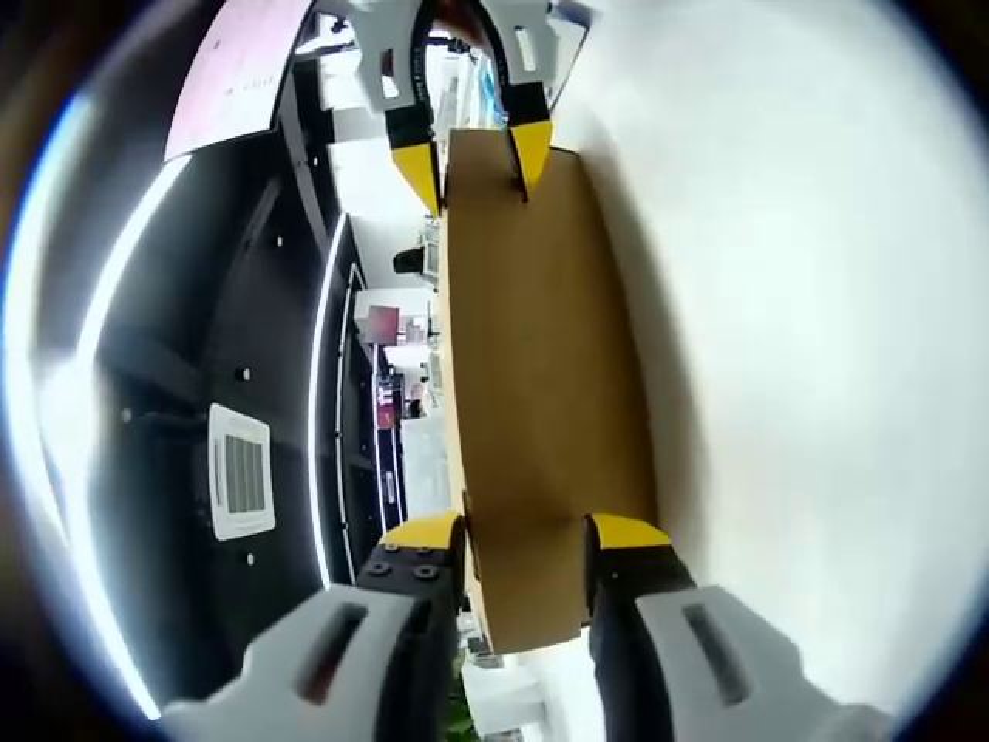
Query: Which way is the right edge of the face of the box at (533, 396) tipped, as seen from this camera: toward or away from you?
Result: Away from me
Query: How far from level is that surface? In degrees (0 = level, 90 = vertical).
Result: 90°
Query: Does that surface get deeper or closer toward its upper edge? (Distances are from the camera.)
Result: Deeper
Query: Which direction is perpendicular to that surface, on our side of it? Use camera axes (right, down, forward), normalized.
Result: (0.16, -0.27, -0.95)
